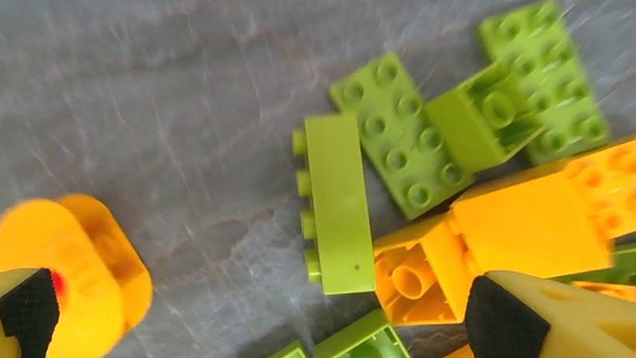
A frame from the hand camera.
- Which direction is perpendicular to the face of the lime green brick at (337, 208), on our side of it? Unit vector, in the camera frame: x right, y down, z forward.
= [0.03, 0.00, -1.00]
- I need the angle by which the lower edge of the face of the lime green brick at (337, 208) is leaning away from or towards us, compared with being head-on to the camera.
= away by 4°
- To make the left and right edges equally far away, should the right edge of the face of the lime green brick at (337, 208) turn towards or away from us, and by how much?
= turn it towards us by 4°
